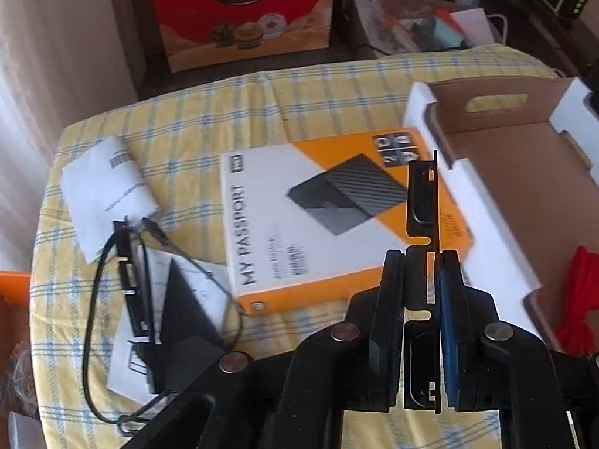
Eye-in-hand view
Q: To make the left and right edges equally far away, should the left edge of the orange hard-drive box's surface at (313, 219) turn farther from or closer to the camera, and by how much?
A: Turn it closer to the camera by 1°
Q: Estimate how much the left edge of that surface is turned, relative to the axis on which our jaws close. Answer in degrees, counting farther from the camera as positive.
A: -12
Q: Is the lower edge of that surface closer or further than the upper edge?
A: Closer
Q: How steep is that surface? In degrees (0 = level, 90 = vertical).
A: 1°
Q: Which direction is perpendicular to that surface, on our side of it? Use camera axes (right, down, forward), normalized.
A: (-0.06, -0.50, -0.86)
